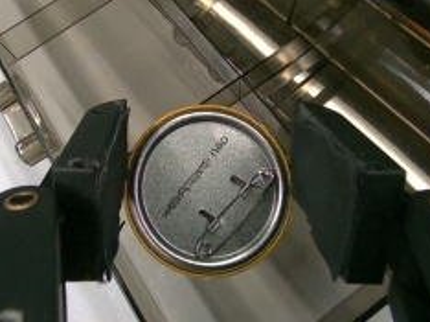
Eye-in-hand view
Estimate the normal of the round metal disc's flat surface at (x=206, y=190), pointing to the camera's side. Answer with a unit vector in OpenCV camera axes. x=0.07, y=-0.17, z=-0.98
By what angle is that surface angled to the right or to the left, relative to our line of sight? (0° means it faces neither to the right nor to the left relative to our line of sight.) 3° right.
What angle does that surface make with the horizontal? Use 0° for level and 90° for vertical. 9°.
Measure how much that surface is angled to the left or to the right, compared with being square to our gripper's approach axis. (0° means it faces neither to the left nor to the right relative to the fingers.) 3° left.
